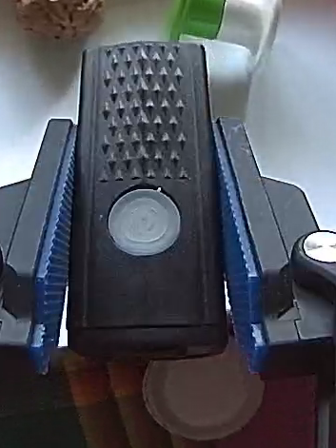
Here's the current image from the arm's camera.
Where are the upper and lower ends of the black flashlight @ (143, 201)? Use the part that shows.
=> (136, 42) and (149, 358)
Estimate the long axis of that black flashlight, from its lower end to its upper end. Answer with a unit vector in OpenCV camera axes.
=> [-0.06, -0.96, 0.29]
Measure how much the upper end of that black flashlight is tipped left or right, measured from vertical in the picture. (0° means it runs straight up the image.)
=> Left by 2 degrees.
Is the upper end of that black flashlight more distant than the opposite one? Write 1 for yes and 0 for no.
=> 1
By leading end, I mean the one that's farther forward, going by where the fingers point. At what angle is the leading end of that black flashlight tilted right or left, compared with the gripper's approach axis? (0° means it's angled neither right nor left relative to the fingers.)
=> Left by 2 degrees.
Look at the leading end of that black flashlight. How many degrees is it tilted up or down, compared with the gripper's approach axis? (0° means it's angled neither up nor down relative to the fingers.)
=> Up by 34 degrees.
